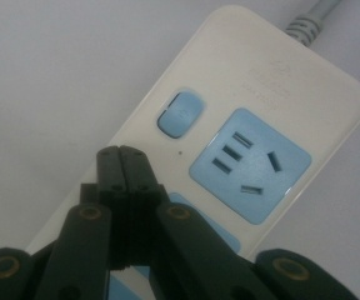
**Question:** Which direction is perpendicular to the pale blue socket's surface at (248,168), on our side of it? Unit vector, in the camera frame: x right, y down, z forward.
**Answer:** x=0.18, y=-0.04, z=-0.98

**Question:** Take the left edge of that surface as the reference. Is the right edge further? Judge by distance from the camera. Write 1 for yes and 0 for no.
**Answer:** 1

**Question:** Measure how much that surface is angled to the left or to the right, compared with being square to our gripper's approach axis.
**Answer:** 8° to the left.

